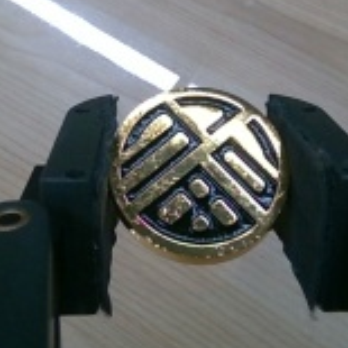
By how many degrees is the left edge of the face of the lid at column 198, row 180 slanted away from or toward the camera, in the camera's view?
0°
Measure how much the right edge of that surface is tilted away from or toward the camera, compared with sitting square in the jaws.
6° toward
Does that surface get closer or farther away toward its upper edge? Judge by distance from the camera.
farther away
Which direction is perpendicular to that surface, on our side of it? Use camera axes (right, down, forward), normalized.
(-0.05, -0.32, -0.95)
